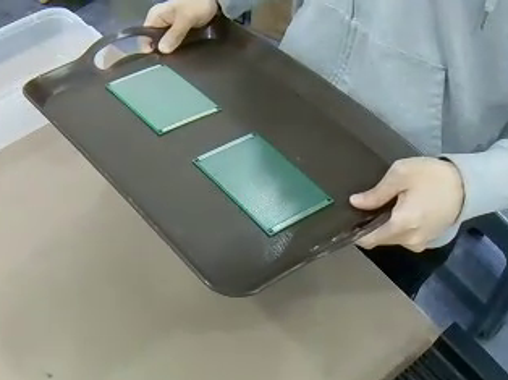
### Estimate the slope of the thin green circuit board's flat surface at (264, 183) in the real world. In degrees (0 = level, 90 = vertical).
4°

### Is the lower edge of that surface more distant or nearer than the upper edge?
Nearer

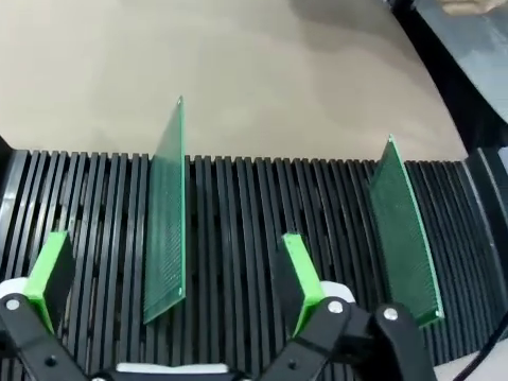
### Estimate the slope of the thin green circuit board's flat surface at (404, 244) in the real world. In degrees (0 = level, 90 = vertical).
75°

